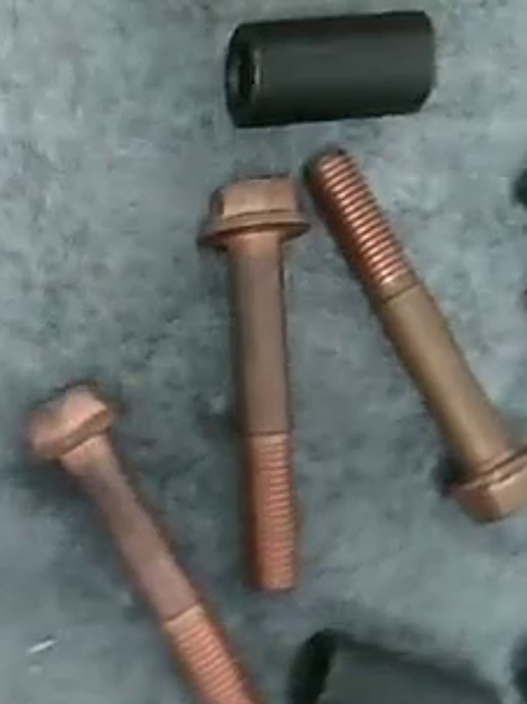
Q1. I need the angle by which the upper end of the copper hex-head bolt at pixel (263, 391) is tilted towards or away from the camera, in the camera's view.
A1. 3 degrees away from the camera.

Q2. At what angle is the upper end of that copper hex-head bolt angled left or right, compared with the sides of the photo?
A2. 4 degrees left.

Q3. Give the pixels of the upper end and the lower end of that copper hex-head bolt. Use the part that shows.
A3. (248, 181) and (277, 591)

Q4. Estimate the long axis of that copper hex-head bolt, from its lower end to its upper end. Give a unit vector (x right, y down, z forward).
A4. [-0.09, -0.99, 0.08]

